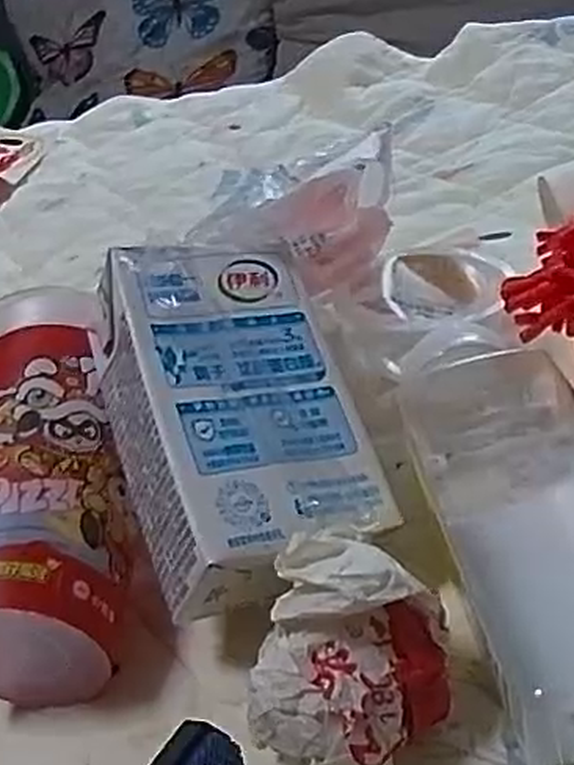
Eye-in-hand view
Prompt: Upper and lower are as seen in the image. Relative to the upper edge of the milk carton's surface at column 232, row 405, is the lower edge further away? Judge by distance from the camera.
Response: No.

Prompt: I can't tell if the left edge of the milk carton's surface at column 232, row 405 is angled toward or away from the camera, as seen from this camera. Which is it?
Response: Toward.

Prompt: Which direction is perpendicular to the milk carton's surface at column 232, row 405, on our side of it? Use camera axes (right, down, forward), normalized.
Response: x=0.33, y=-0.57, z=-0.75

